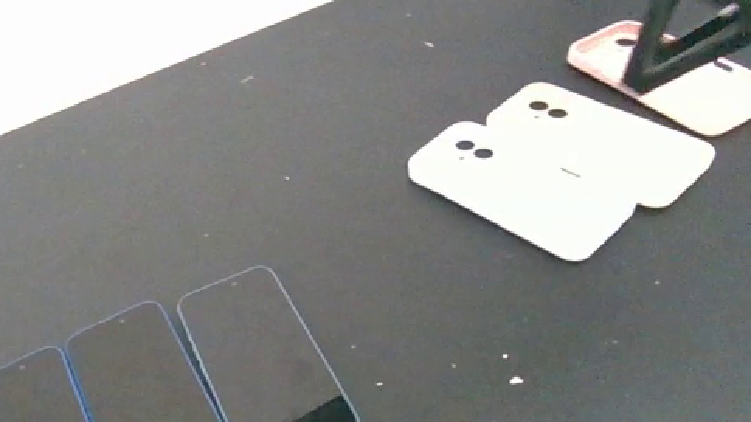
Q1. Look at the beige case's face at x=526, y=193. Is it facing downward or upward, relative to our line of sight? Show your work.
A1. Normal (right, down, forward): (-0.01, -0.74, -0.67)
Result: up

